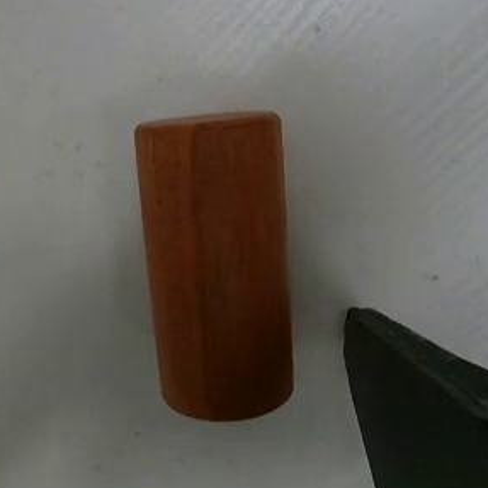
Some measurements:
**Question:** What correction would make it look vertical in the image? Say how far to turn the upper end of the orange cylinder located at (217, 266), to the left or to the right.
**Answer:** turn it right by 3 degrees

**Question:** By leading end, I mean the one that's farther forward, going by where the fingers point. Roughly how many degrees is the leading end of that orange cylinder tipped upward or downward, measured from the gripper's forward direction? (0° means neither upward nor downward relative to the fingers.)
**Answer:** up by 55 degrees

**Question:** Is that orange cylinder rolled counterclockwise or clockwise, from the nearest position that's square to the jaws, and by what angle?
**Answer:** CCW by 4 degrees

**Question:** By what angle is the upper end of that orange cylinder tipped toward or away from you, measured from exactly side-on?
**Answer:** toward by 19 degrees

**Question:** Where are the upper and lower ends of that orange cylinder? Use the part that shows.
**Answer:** (209, 114) and (225, 421)

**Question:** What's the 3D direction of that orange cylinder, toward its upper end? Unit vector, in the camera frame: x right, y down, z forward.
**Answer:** [-0.04, -0.96, -0.28]

